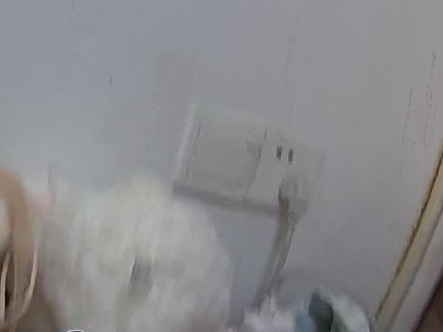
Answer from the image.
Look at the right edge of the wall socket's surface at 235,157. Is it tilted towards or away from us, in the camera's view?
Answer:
away
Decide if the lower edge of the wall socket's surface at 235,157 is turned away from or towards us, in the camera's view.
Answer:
away
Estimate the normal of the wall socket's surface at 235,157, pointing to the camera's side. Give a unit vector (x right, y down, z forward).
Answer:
(0.43, 0.33, -0.84)
